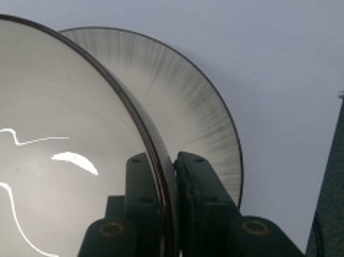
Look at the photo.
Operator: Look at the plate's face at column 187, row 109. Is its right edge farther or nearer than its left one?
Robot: nearer
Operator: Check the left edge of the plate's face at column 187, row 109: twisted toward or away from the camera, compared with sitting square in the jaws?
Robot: away from the camera
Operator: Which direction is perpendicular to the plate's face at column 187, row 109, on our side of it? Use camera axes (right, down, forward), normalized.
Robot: x=-0.19, y=0.01, z=-0.98
